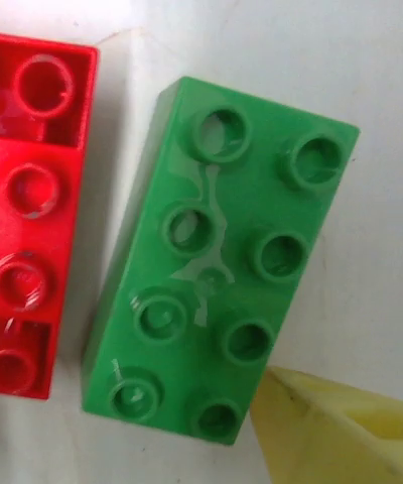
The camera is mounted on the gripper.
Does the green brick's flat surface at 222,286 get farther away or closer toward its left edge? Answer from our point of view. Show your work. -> Normal (right, down, forward): x=0.27, y=0.20, z=-0.94
Result: Closer
